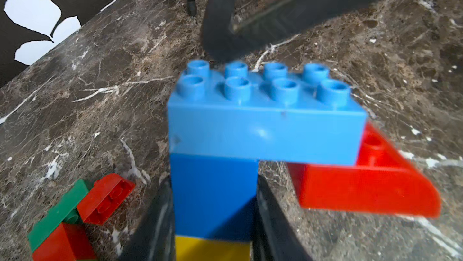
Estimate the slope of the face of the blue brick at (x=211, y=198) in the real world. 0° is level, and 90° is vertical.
55 degrees
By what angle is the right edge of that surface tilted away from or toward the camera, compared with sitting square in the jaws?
toward by 5 degrees
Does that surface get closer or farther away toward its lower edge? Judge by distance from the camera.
farther away
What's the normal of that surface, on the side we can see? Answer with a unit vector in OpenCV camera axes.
[0.01, 0.53, -0.85]
